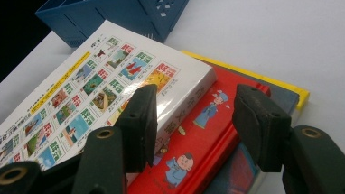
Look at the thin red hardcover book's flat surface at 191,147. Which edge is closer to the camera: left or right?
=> Right.
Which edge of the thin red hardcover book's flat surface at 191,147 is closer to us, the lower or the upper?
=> Lower.
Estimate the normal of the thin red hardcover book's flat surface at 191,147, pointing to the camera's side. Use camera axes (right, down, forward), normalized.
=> (-0.39, -0.51, -0.77)
